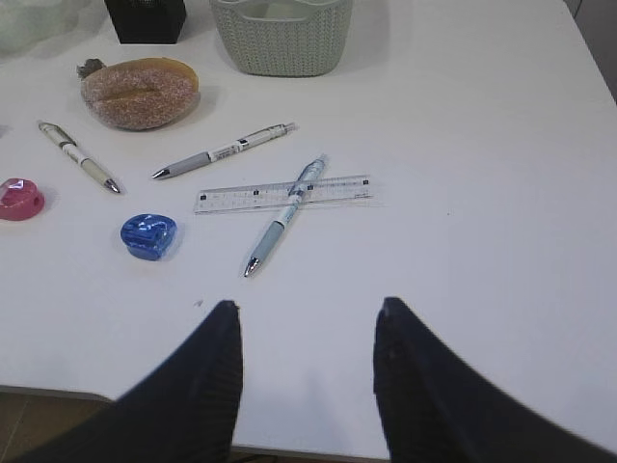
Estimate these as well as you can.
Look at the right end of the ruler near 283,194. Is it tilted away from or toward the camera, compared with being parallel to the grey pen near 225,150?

toward the camera

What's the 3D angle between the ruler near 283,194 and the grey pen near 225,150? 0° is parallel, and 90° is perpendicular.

24°

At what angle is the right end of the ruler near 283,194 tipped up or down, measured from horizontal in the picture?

6° up

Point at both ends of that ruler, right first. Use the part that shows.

371,184 and 193,203

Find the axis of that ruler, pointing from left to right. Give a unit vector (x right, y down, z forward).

x=0.99, y=-0.11, z=0.01

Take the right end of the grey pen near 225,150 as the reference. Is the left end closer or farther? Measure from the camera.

closer

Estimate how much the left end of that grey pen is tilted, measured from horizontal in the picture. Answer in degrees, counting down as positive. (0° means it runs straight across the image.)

21

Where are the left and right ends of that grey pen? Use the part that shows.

152,178 and 295,123

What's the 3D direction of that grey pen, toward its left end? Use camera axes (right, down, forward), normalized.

x=-0.87, y=0.41, z=-0.27

